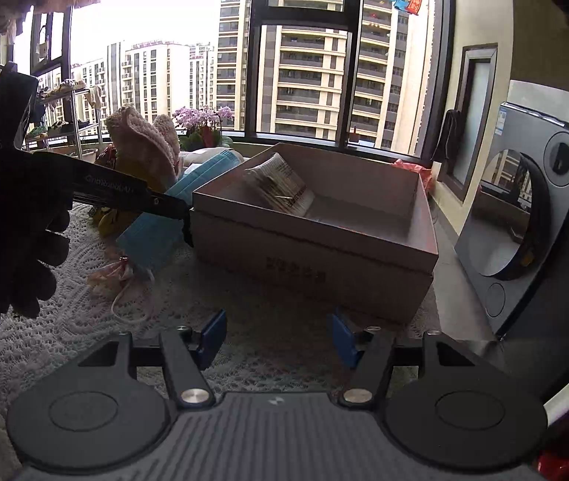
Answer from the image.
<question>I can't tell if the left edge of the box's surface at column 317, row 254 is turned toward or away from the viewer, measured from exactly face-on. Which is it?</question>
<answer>Away from the viewer</answer>
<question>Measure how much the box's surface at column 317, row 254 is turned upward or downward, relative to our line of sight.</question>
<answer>Downward by 31°</answer>
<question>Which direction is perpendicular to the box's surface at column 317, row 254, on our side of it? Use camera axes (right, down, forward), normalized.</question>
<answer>[-0.33, 0.46, -0.82]</answer>
